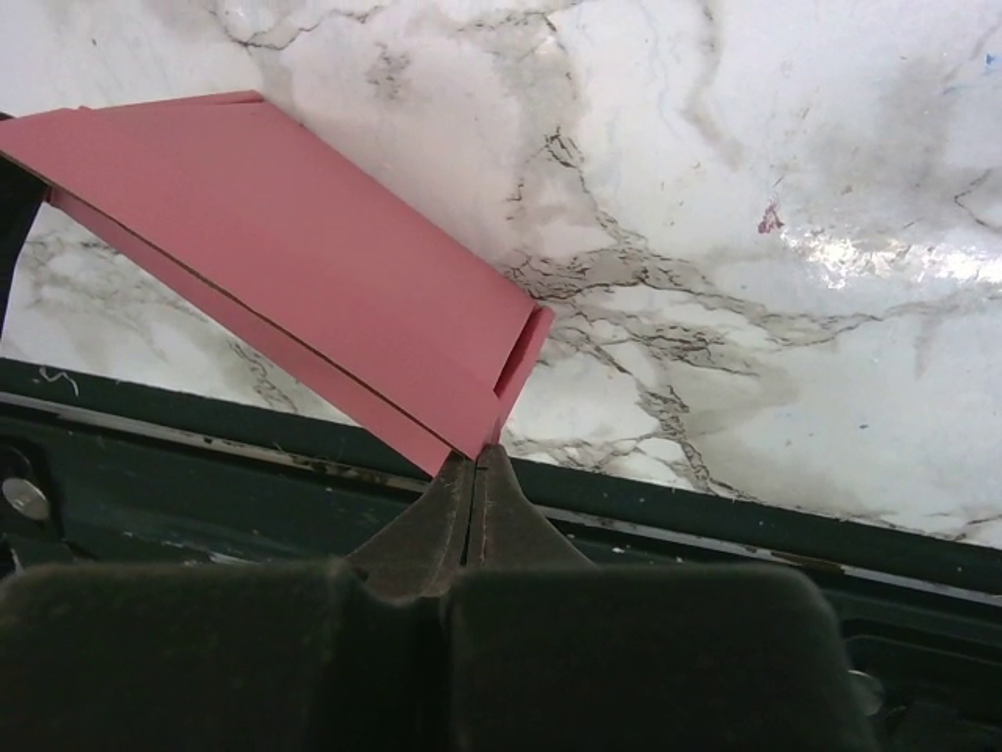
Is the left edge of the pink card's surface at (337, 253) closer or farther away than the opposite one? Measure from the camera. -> Closer
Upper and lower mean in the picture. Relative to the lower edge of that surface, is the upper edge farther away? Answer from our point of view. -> Yes
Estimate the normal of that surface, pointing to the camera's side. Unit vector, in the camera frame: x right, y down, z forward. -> [0.54, -0.69, -0.47]
